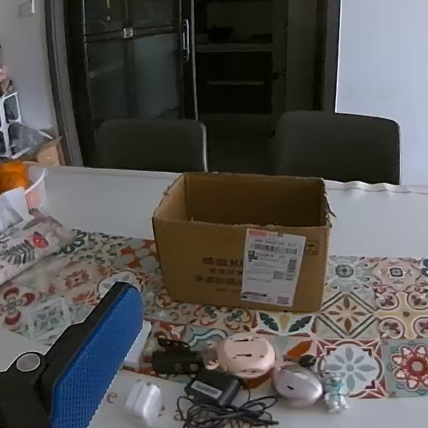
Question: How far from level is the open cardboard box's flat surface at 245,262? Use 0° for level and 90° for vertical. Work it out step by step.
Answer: Normal (right, down, forward): (-0.24, 0.51, -0.82)
Up: (-0.08, -0.85, -0.52)
Result: 89 deg

